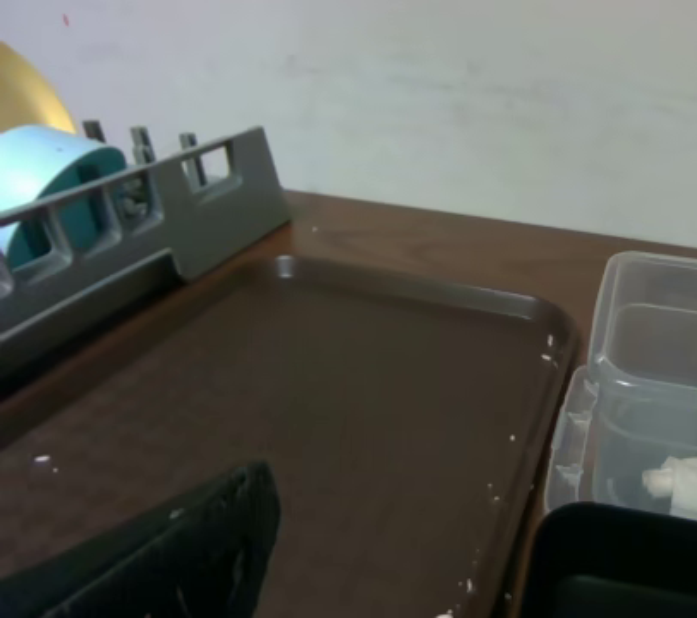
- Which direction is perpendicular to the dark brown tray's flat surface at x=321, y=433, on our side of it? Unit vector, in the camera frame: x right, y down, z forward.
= [-0.10, -0.86, -0.50]
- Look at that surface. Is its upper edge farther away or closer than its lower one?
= farther away
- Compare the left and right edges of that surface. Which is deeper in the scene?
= left
